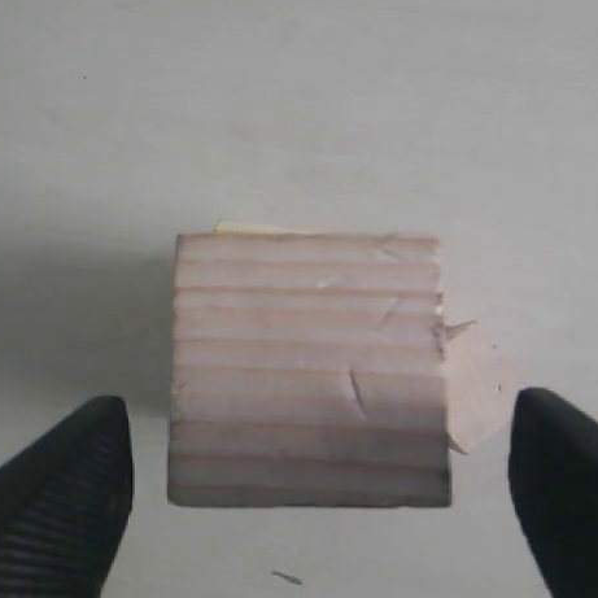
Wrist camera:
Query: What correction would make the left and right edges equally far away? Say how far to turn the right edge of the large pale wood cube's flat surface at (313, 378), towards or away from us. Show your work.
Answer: Normal (right, down, forward): [0.00, -0.14, -0.99]
Result: turn it towards us by 1 degree
